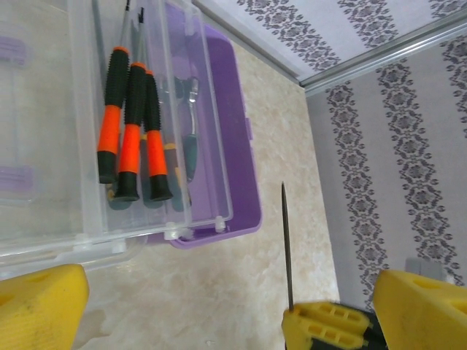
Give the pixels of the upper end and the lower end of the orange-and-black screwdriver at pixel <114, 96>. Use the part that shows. <129, 0> and <102, 183>
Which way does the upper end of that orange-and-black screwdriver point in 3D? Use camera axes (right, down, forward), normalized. [-0.01, -0.94, 0.33]
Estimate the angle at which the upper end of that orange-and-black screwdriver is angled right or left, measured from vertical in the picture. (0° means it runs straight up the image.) right by 9°
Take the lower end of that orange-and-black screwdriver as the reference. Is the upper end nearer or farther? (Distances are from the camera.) farther
